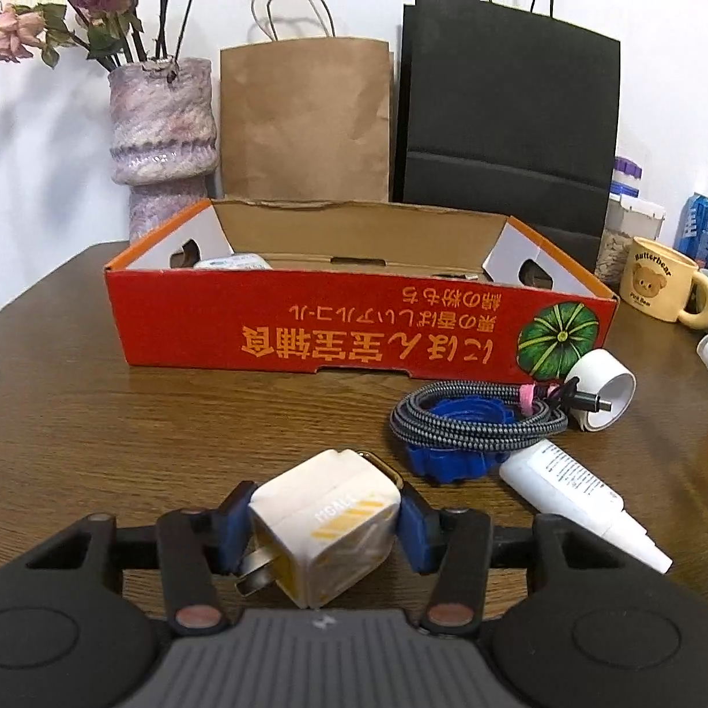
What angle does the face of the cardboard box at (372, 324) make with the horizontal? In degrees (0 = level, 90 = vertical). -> 87°
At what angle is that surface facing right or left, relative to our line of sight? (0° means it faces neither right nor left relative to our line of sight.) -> right by 3°
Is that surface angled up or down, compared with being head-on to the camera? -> down
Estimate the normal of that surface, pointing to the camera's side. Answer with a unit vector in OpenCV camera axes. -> (0.01, 0.55, -0.84)
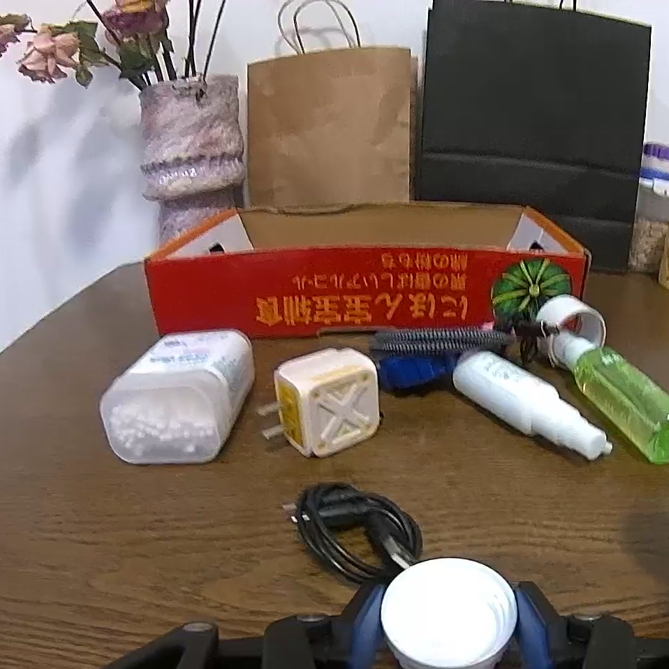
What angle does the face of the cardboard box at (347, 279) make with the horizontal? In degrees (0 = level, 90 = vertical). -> 88°
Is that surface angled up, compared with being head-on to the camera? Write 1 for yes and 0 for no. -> 0
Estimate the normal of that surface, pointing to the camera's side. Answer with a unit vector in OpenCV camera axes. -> (-0.12, 0.42, -0.90)
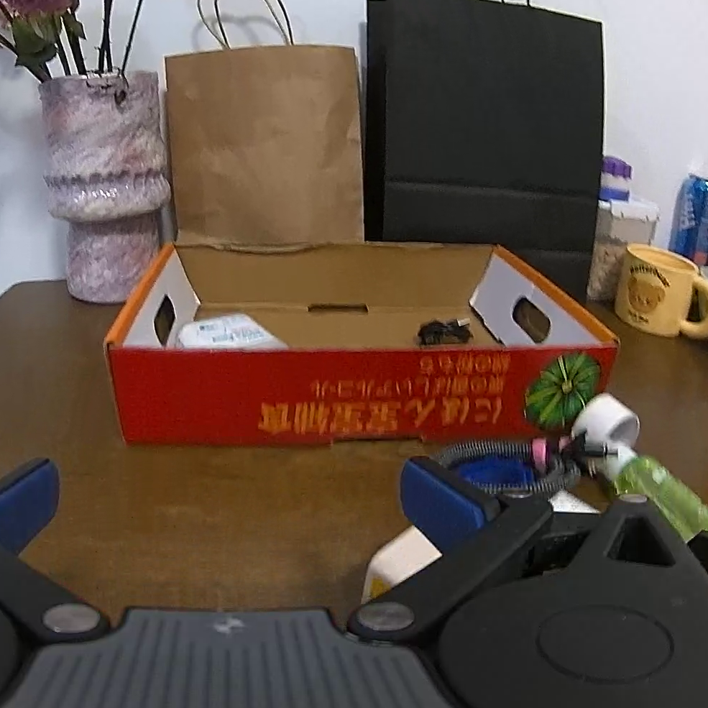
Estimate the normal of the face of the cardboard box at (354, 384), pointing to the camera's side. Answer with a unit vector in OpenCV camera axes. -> (0.15, 0.49, -0.86)
